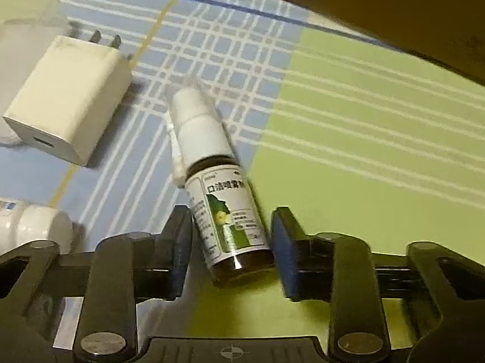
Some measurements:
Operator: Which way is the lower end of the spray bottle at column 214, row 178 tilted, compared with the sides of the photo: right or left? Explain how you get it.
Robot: Ends: lower column 250, row 276; upper column 179, row 80
Result: right
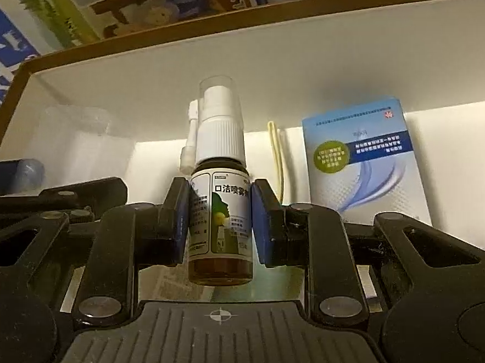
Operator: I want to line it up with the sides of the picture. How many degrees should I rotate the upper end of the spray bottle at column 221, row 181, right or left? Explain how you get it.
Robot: Ends: upper column 219, row 77; lower column 223, row 285
Result: turn it right by 1 deg
